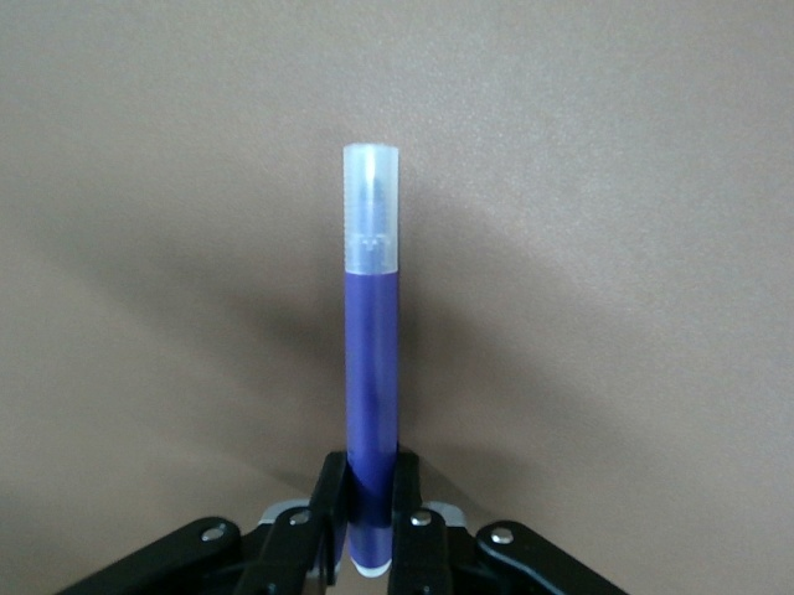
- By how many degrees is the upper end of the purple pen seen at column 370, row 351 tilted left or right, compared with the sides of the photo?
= 0 deg
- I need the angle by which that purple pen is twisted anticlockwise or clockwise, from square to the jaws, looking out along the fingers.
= 2 deg clockwise
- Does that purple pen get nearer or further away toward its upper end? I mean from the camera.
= nearer
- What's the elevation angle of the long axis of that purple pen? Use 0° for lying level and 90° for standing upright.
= 1 deg
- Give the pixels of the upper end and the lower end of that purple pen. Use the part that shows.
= column 370, row 144 and column 371, row 576
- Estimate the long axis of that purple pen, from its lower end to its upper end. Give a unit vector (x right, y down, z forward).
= (0.01, -0.98, -0.20)
